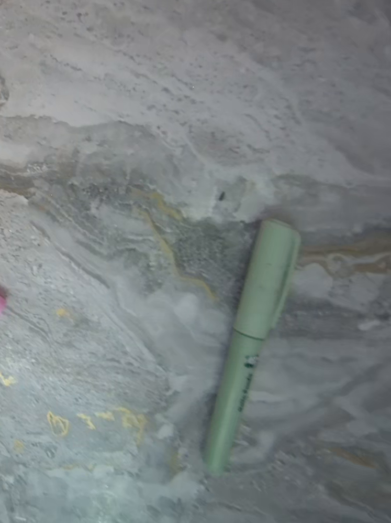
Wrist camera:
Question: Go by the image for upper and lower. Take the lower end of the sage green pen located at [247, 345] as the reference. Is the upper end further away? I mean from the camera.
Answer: No

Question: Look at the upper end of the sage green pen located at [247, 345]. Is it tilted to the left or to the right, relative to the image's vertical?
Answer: Right

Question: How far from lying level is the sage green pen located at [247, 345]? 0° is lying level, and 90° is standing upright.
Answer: 1 deg

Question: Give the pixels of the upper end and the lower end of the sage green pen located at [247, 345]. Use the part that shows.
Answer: [285, 221] and [208, 471]

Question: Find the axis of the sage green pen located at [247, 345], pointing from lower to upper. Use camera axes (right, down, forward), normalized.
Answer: (0.24, -0.95, -0.21)

